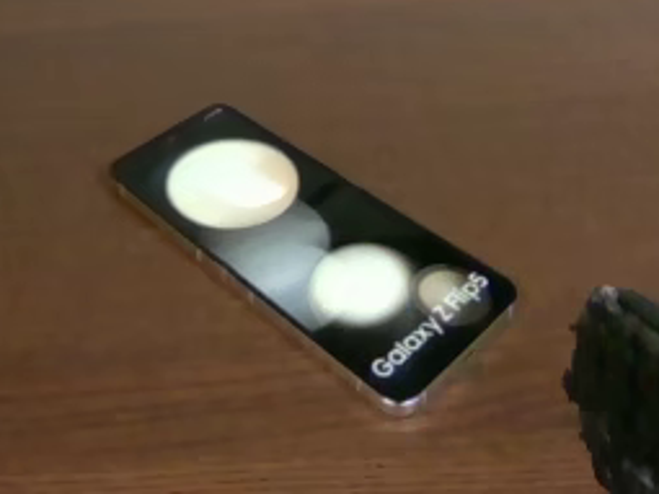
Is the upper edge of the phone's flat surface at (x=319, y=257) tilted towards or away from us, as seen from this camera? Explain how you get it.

Normal (right, down, forward): [0.00, -0.70, -0.72]
Result: Away

